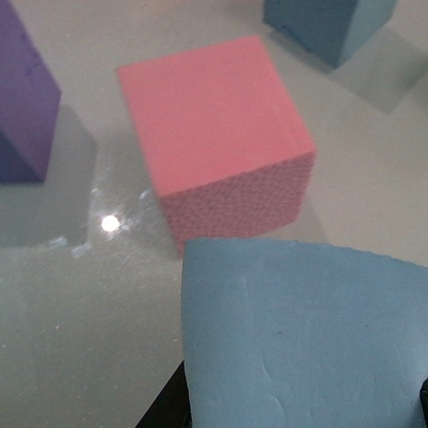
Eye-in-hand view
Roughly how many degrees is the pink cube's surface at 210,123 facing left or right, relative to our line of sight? 4 deg left
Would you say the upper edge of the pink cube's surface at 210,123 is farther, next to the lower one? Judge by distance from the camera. yes
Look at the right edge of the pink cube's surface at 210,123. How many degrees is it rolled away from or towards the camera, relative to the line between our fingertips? 0 deg
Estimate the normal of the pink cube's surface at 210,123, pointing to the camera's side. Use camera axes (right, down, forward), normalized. [-0.05, -0.46, -0.89]
